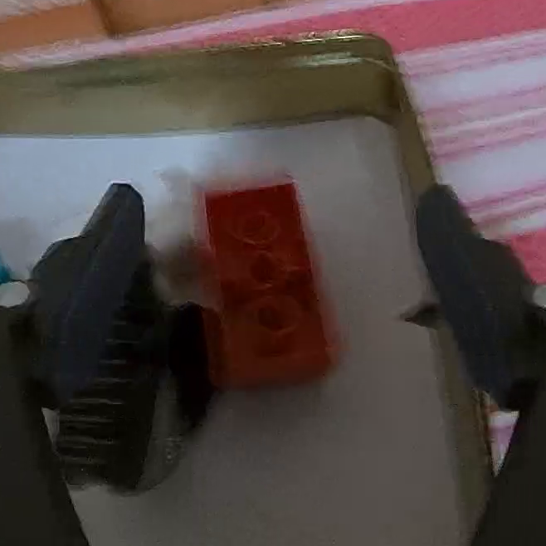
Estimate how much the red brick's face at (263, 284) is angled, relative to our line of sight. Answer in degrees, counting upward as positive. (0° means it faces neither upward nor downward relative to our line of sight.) 27
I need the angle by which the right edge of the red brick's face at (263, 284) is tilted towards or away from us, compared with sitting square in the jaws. towards by 5°
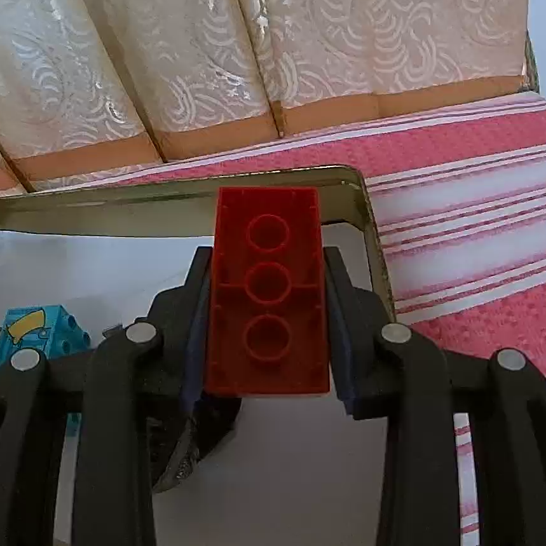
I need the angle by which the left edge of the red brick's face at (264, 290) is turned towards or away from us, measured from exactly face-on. away by 2°
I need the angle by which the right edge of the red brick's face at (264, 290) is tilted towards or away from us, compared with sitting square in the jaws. towards by 2°
